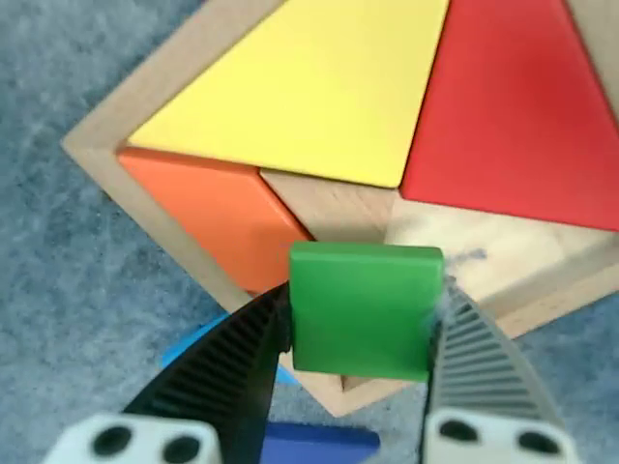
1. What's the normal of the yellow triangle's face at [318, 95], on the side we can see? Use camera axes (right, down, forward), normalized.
(-0.08, 0.49, -0.87)
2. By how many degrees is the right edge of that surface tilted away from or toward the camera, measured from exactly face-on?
3° toward the camera
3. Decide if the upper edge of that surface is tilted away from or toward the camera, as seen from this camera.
toward the camera
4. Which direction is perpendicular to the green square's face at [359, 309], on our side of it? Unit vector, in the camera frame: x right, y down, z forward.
(-0.18, 0.40, -0.90)
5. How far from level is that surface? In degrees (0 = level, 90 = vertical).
9°
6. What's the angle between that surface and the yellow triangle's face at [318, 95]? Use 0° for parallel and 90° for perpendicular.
8°
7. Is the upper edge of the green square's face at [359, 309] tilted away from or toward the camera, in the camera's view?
toward the camera
